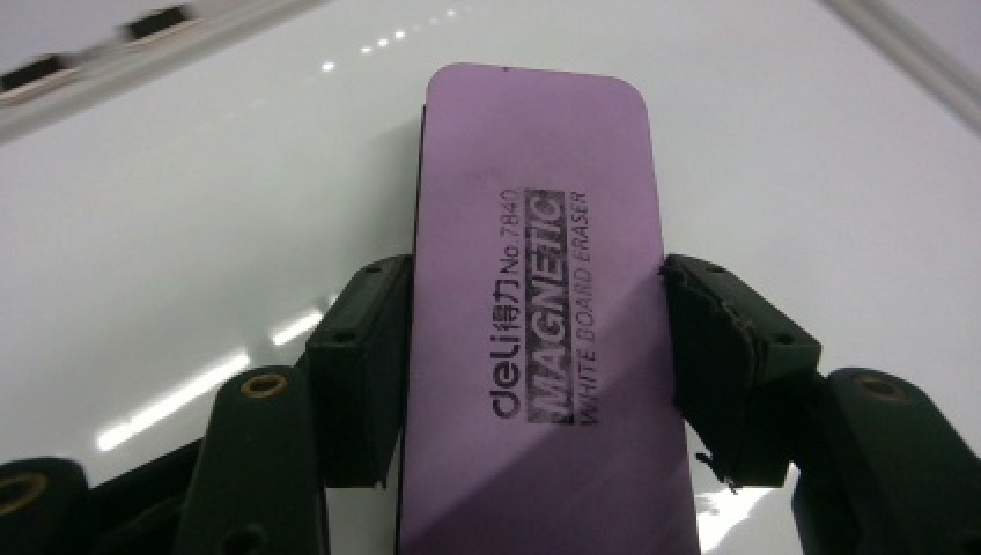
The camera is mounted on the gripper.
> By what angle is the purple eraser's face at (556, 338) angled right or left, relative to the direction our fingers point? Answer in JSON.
{"direction": "right", "degrees": 8}
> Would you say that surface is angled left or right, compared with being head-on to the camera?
Right.
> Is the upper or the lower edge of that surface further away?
Upper.
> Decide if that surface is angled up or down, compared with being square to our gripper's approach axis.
Up.
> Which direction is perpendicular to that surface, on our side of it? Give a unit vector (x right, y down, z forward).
(0.11, -0.34, -0.93)
